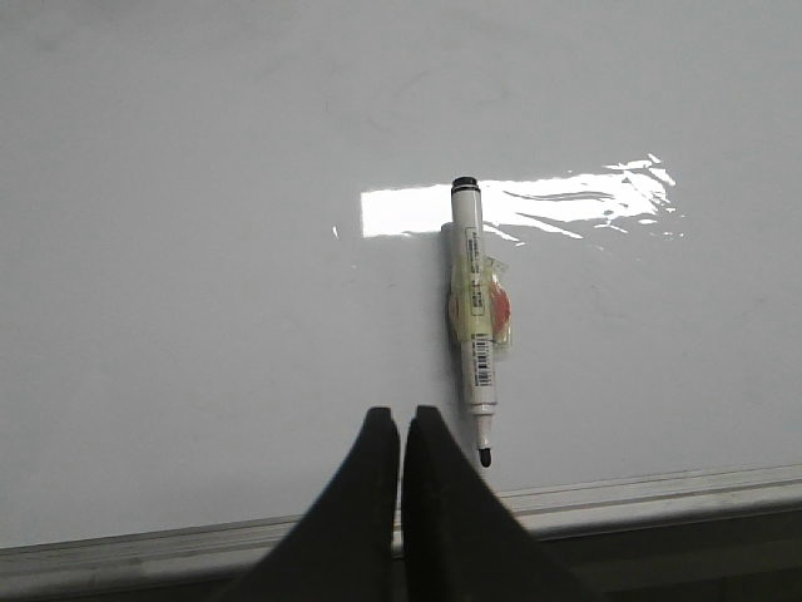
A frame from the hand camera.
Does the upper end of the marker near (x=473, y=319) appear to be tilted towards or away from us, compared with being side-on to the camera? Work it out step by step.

Ends: upper (x=461, y=177); lower (x=486, y=467)
Axis, lower to upper (right, down, forward): [-0.05, -0.97, 0.22]
Result: away from us

